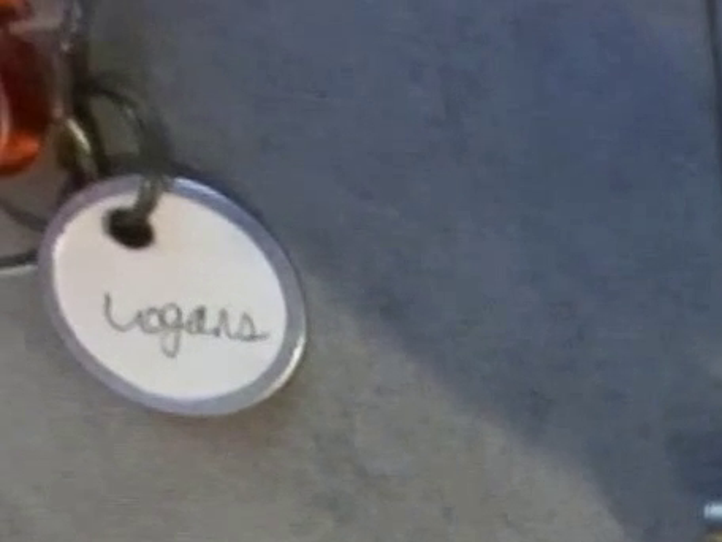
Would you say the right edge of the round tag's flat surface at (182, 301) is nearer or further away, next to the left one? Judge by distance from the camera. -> Nearer.
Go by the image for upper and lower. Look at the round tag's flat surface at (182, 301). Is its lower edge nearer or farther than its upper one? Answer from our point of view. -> Farther.
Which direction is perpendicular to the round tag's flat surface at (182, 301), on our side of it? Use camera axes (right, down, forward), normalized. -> (-0.32, 0.16, -0.94)
